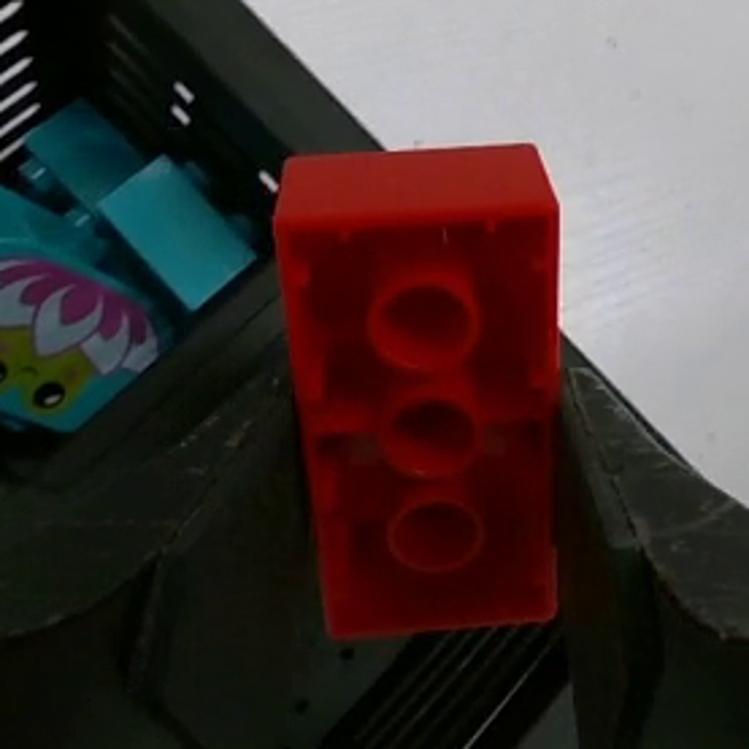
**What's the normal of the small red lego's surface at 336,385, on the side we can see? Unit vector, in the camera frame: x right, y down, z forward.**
x=-0.02, y=0.51, z=-0.86

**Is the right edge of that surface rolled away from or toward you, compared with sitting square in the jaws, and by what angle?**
3 degrees away.

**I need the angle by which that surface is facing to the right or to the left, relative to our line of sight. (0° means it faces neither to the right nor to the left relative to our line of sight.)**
3 degrees left.

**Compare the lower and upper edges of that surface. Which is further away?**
Lower.

